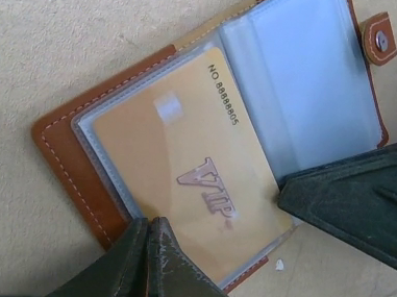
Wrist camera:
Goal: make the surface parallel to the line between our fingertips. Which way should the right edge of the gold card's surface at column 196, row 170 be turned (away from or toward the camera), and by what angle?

turn it toward the camera by 23°

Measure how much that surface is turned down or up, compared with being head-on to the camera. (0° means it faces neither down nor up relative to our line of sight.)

down by 10°

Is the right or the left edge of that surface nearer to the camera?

left

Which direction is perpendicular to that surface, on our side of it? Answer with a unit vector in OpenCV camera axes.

[0.47, 0.11, -0.88]

